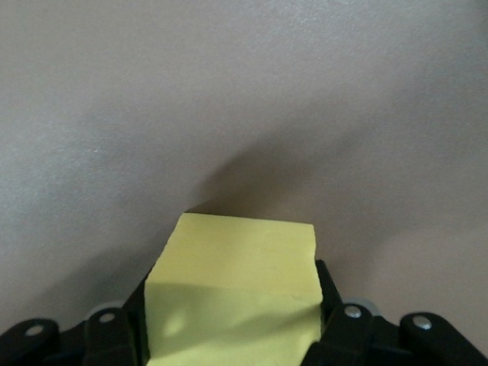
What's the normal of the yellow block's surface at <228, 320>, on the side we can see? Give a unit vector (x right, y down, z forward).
x=-0.09, y=0.24, z=-0.97

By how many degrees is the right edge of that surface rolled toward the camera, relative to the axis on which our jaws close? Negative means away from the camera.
2

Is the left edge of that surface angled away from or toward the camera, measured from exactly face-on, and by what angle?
8 degrees away from the camera.

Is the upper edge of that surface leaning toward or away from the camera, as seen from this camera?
Toward the camera.

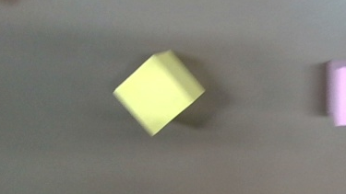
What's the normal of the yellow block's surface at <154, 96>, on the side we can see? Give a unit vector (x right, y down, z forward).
x=-0.28, y=0.23, z=-0.93

